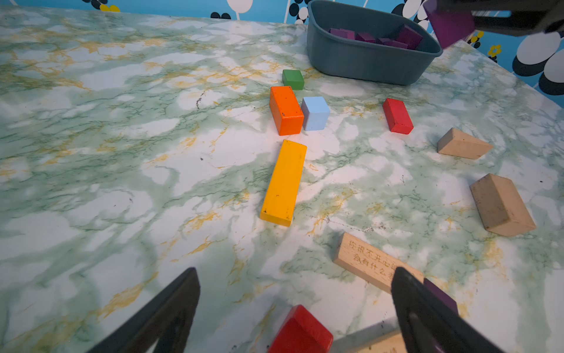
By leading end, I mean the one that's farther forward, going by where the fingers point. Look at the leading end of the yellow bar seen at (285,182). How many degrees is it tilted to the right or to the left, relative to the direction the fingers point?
right by 12 degrees
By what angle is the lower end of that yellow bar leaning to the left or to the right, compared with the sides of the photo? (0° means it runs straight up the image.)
left by 13 degrees
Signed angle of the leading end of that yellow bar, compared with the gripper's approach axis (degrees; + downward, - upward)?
-25
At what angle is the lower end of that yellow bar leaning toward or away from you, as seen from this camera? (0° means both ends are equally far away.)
toward by 34 degrees
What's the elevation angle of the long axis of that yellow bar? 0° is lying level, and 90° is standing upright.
0 degrees
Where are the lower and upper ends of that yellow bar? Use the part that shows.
(275,223) and (294,142)
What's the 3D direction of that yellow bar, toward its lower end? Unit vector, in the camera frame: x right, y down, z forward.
x=-0.21, y=0.80, z=-0.56
